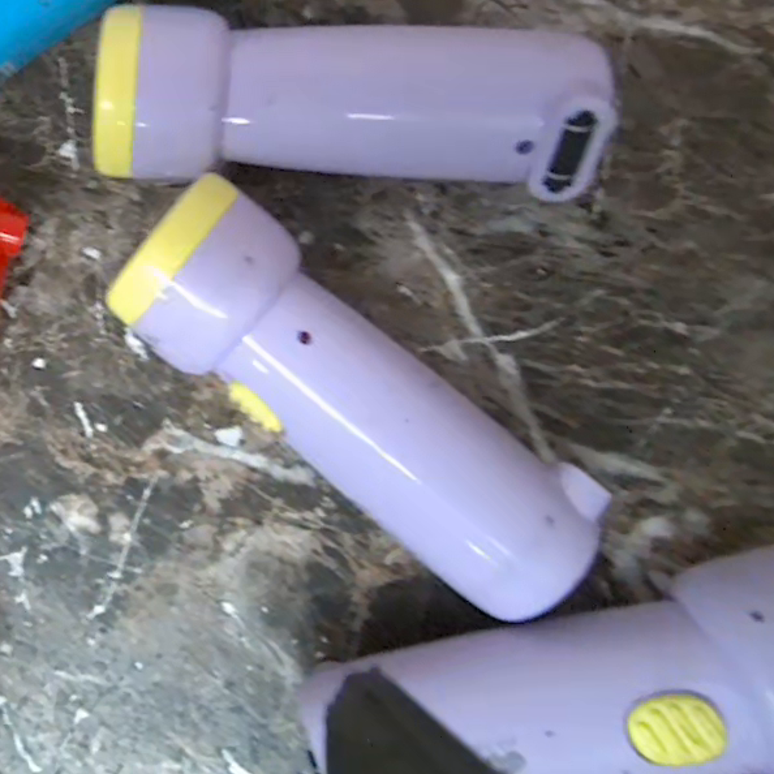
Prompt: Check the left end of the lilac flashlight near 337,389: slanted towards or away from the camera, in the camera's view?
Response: towards

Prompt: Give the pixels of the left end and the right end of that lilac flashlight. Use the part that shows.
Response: 156,226 and 565,594

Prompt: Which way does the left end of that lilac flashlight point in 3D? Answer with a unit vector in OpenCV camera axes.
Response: [-0.71, -0.65, -0.27]

